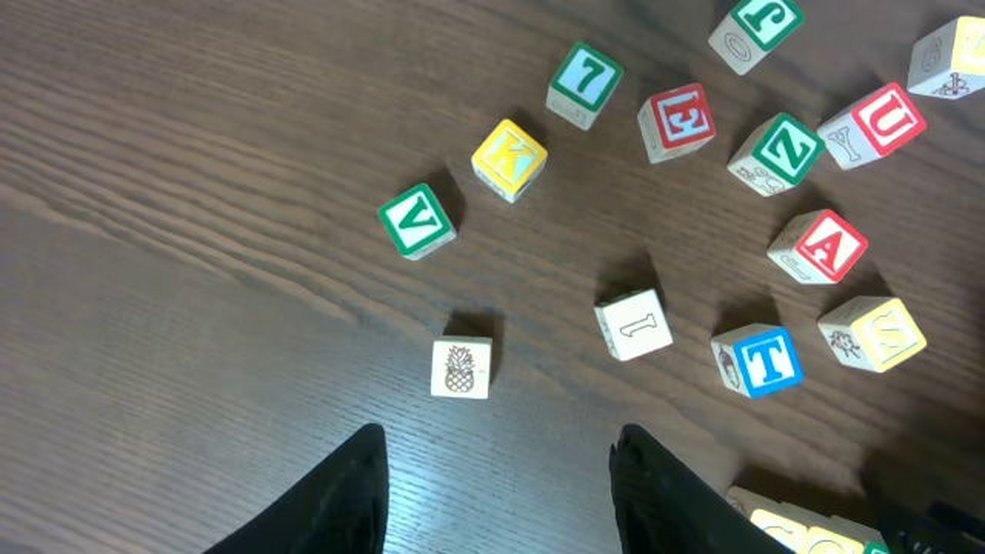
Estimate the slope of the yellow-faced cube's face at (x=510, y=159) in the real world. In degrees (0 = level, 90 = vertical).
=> 1 degree
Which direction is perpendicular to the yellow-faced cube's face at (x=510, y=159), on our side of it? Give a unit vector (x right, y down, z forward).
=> [-0.03, -0.01, -1.00]
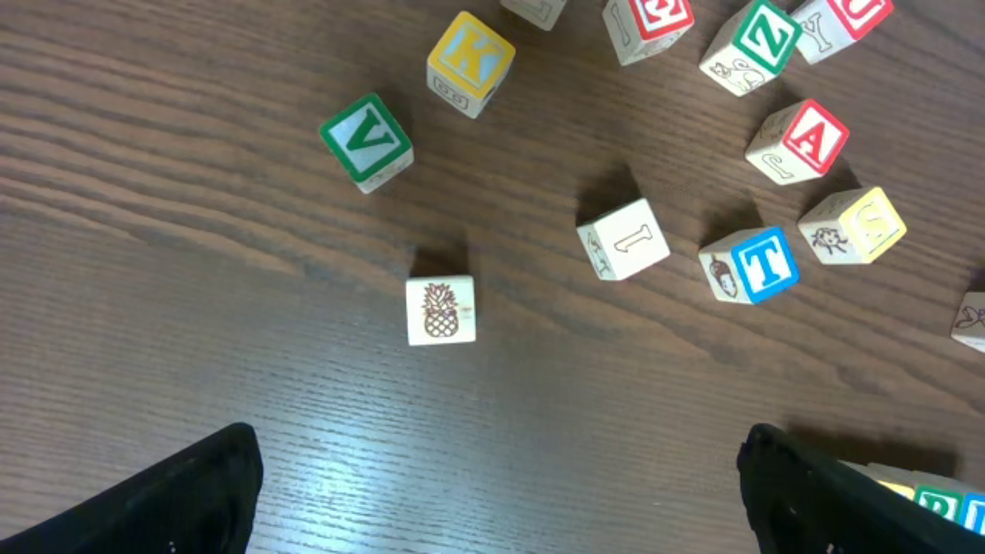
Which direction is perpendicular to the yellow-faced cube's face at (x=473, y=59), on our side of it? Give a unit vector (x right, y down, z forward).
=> [0.13, 0.02, -0.99]
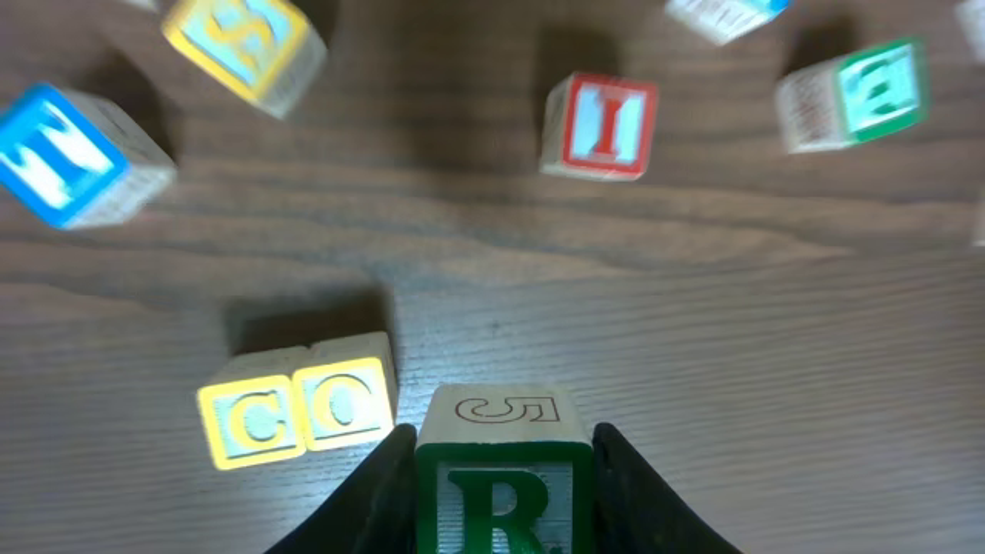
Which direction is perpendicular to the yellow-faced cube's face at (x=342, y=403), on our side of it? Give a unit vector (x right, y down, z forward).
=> [0.14, 0.16, -0.98]
